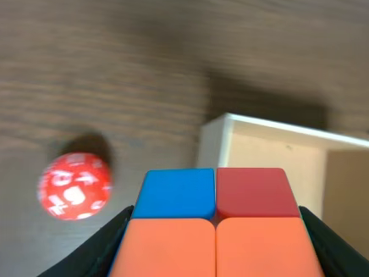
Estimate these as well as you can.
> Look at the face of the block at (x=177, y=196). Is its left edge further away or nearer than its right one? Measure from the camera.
Further away.
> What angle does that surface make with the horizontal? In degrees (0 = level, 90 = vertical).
55°.
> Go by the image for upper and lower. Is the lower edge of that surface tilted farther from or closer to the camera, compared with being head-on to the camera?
Closer.
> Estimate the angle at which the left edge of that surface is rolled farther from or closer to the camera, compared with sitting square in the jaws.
2° farther.
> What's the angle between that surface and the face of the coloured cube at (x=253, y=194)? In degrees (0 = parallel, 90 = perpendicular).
3°.
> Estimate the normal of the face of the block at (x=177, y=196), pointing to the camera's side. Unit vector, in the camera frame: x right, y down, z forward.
x=-0.08, y=-0.84, z=-0.54
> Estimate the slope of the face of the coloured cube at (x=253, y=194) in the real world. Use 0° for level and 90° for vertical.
55°.
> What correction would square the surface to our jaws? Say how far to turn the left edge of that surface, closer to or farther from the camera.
0°.
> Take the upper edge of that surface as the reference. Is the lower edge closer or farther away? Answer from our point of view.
Closer.
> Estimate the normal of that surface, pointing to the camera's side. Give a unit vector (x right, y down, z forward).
x=-0.03, y=-0.85, z=-0.53
